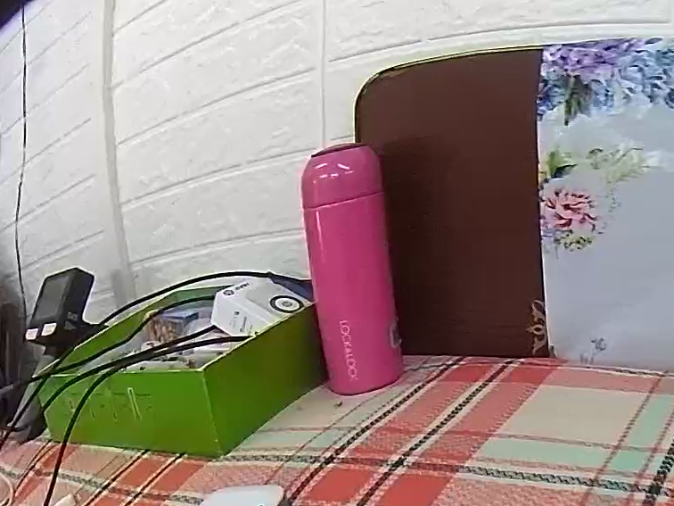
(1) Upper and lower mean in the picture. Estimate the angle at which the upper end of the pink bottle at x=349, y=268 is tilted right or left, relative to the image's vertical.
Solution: Left by 6 deg
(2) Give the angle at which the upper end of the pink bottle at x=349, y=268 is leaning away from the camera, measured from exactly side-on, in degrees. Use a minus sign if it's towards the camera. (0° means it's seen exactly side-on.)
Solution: -8
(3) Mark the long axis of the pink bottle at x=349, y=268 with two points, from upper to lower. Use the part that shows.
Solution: x=340, y=145 and x=366, y=391
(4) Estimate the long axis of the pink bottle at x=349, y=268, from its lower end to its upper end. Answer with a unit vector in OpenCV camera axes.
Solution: x=-0.16, y=-0.98, z=-0.10
